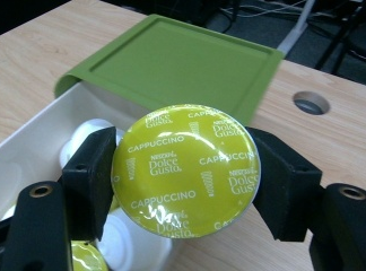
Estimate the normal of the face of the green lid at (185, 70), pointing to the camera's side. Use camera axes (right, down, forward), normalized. (0.07, -0.64, -0.77)
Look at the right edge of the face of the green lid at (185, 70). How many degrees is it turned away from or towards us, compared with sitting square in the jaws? towards us by 1°
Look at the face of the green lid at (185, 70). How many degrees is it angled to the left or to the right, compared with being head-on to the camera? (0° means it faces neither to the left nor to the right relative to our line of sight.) to the right by 7°
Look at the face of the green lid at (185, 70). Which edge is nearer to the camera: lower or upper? the lower edge
